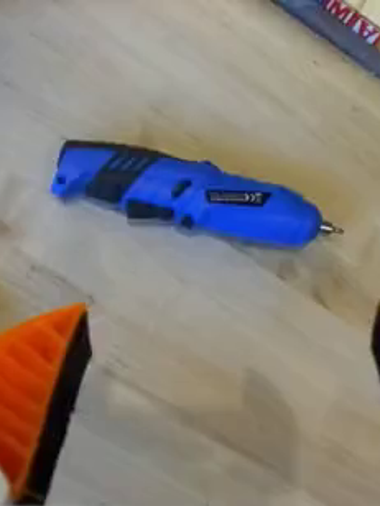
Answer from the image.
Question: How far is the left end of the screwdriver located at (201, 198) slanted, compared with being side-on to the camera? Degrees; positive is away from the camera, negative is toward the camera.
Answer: -7

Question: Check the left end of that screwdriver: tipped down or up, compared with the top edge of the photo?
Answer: Up.

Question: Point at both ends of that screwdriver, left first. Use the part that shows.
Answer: (57, 160) and (340, 234)

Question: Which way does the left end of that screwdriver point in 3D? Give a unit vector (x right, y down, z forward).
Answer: [-0.97, -0.23, -0.11]

